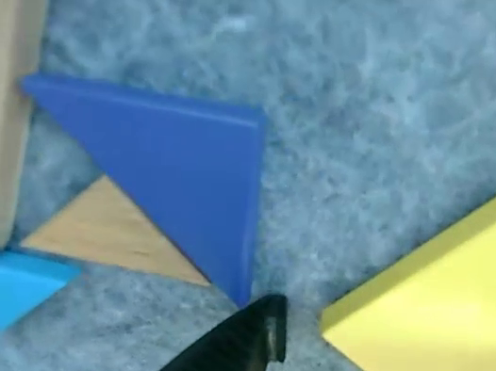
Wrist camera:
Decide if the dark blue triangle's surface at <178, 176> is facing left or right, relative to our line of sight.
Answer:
left
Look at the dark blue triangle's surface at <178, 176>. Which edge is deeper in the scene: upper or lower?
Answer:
lower
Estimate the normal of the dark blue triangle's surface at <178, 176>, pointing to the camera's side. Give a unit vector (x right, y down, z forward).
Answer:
x=-0.26, y=0.41, z=-0.87
